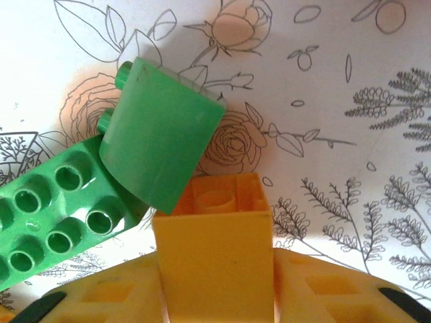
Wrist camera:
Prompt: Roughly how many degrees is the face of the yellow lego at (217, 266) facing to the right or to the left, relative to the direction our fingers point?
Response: To the left by 3 degrees.

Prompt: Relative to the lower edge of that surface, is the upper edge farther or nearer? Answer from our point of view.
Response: Nearer.

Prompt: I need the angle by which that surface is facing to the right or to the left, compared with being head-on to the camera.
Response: To the left by 3 degrees.

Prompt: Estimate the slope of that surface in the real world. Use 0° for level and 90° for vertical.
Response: 3 degrees.

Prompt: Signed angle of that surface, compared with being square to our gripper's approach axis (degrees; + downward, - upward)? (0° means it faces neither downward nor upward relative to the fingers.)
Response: -12

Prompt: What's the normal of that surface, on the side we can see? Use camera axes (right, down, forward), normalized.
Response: x=-0.06, y=0.23, z=-0.97

